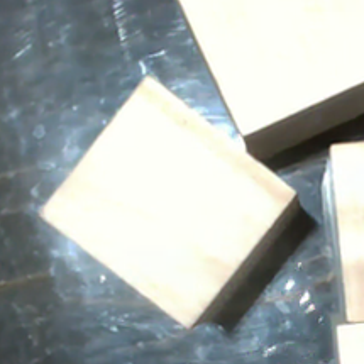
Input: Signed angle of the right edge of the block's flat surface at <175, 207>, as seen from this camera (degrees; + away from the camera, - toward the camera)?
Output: -8
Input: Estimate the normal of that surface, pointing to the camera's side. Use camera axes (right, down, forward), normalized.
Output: (-0.12, -0.02, -0.99)
